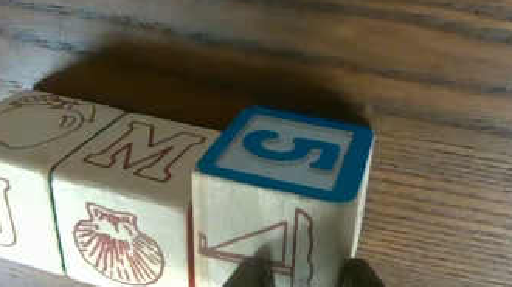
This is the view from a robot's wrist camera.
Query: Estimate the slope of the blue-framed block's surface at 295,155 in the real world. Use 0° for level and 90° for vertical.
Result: 86 degrees.
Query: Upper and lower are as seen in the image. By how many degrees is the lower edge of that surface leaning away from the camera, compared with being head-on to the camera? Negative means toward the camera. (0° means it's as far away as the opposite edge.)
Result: -55
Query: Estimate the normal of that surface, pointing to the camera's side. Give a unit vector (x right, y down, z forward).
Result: (0.02, -0.83, -0.56)
